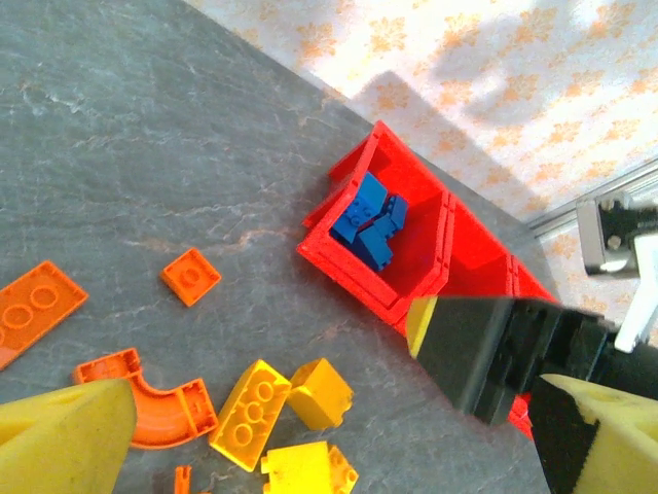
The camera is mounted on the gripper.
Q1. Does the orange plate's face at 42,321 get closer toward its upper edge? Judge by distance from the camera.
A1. No.

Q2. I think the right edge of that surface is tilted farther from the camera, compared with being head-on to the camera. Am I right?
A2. Yes.

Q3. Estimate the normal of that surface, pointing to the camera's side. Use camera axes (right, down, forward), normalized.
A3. (0.69, -0.36, -0.63)

